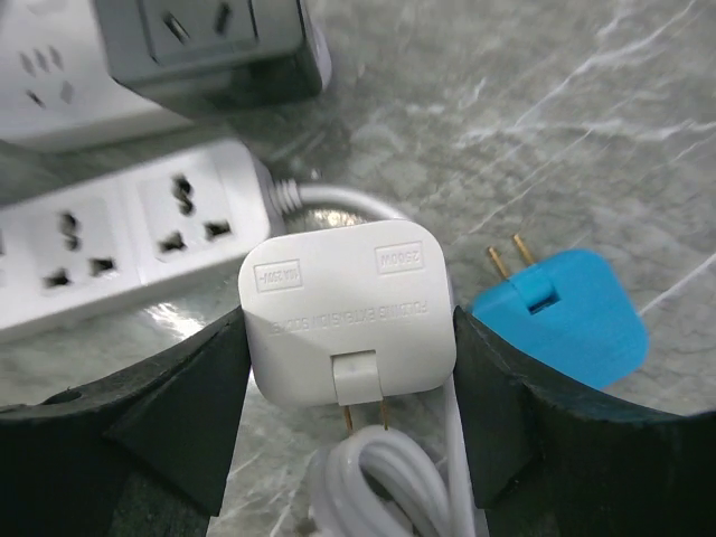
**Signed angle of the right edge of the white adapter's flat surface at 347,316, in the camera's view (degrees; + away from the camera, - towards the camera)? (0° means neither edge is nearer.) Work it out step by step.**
Normal (right, down, forward): (-0.06, 0.03, -1.00)
Result: -5

